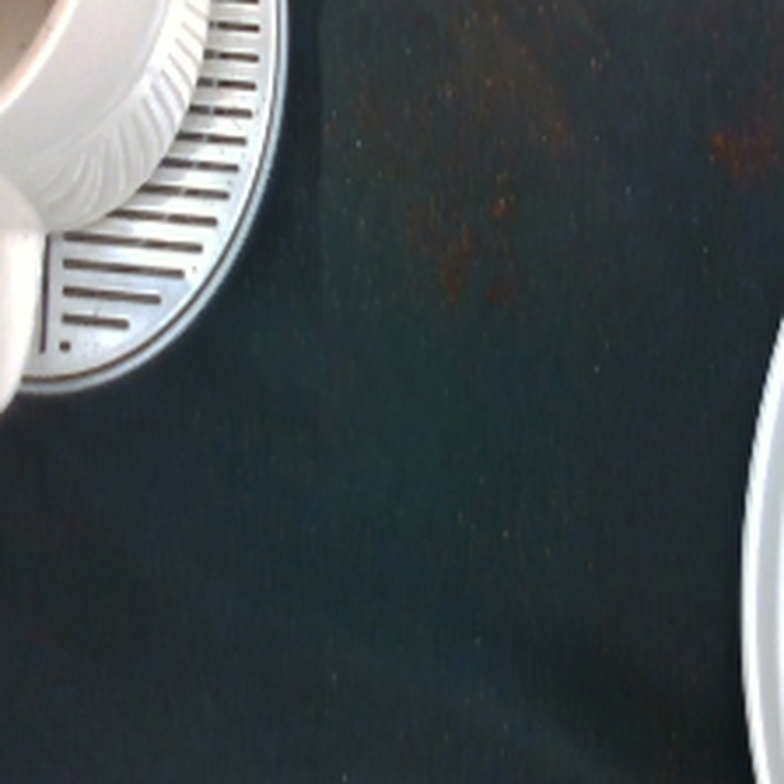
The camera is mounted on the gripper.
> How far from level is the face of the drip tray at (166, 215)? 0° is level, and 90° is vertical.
1 deg
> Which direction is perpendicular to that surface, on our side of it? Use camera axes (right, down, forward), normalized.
(0.01, 0.03, -1.00)
